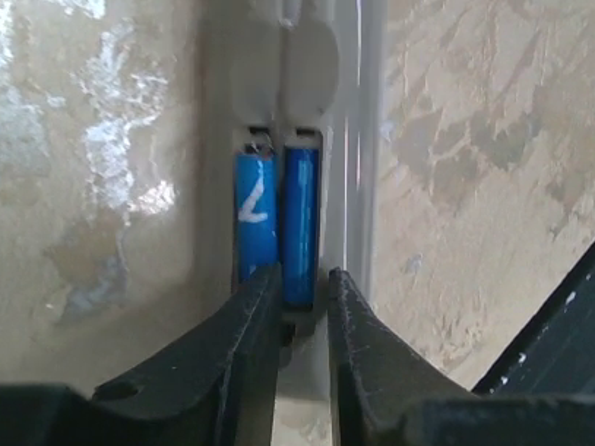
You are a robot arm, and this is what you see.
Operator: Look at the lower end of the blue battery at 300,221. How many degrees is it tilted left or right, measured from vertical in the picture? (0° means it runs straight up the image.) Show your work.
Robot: Ends: lower 298,306; upper 303,137
Result: Left by 2°
